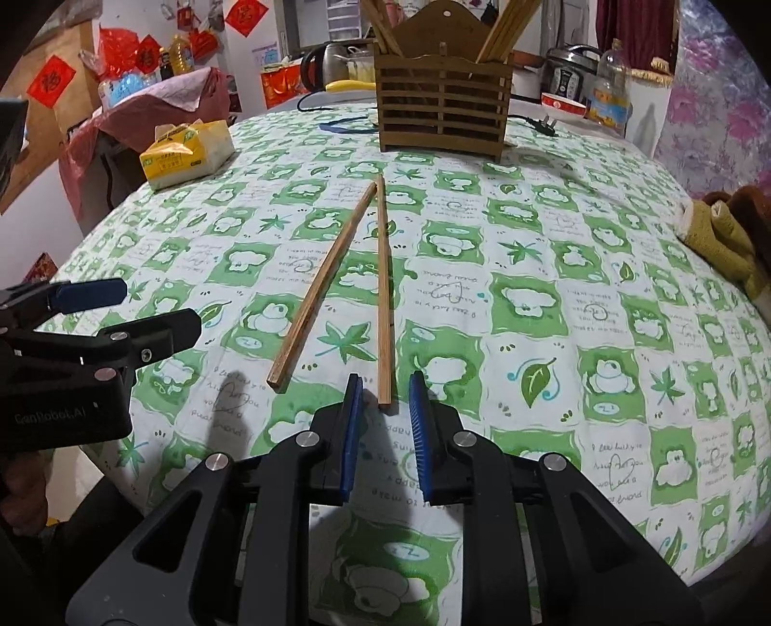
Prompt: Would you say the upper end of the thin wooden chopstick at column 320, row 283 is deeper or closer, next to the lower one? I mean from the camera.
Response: Deeper

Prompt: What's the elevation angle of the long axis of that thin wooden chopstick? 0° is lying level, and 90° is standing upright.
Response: 1 degree

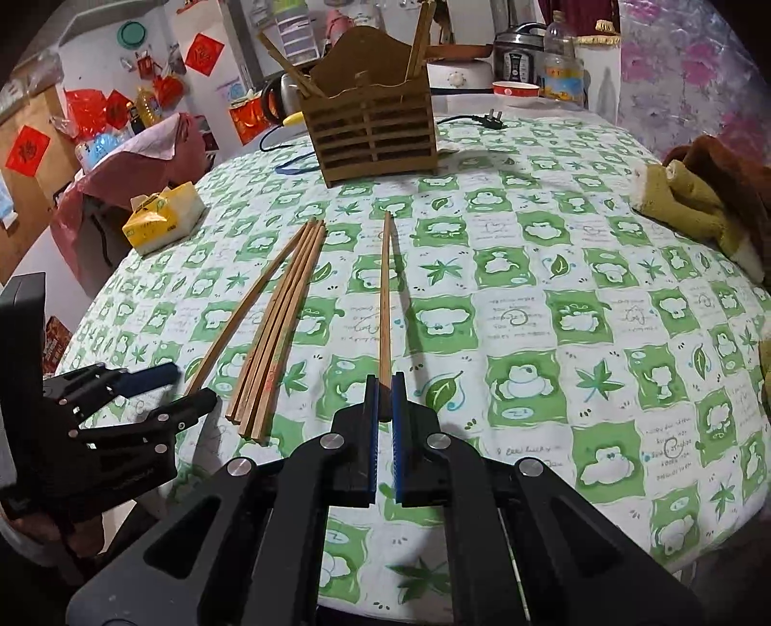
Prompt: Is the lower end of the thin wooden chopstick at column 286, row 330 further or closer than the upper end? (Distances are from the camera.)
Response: Closer

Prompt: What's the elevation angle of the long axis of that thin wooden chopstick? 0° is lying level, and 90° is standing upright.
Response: 1 degree

